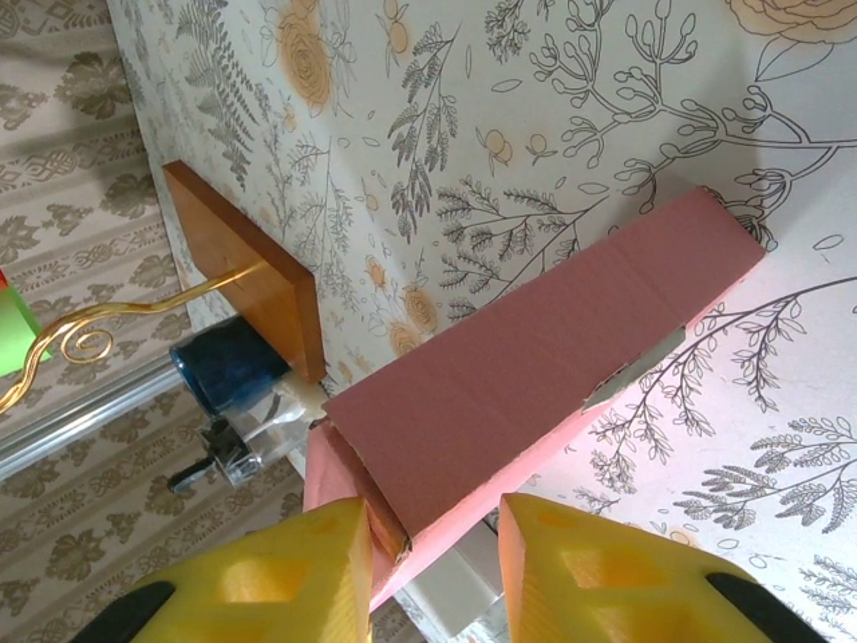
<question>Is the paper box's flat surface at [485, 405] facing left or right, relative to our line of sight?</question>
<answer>right</answer>
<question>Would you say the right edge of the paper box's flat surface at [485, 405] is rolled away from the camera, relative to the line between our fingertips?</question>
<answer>yes</answer>
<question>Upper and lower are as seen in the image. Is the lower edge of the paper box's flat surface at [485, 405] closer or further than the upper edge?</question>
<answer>closer</answer>
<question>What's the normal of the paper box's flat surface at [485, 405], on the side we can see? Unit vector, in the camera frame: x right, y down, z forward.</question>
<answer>[0.23, -0.49, -0.84]</answer>
